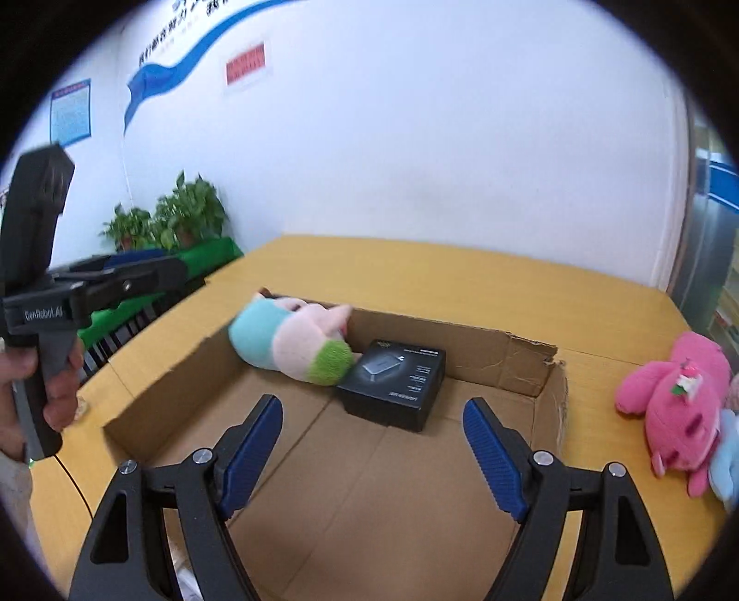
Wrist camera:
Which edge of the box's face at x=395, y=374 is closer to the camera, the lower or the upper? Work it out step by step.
Normal (right, down, forward): [-0.12, -0.85, -0.51]
Result: lower
